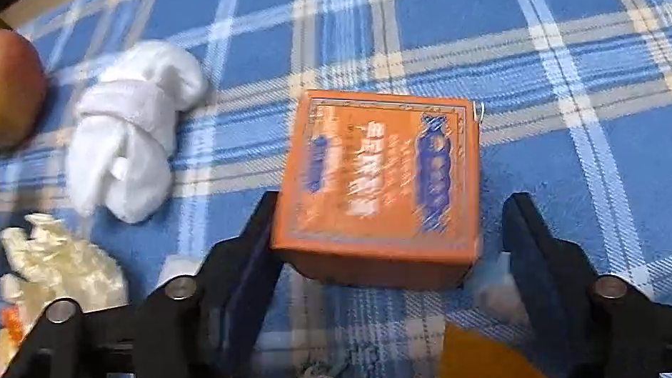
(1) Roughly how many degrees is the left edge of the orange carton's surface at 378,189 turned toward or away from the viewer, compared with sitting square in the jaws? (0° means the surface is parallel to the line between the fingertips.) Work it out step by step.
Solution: Normal (right, down, forward): [-0.12, -0.34, -0.93]
Line between the fingertips: [0.99, 0.02, -0.14]
Result: 0°
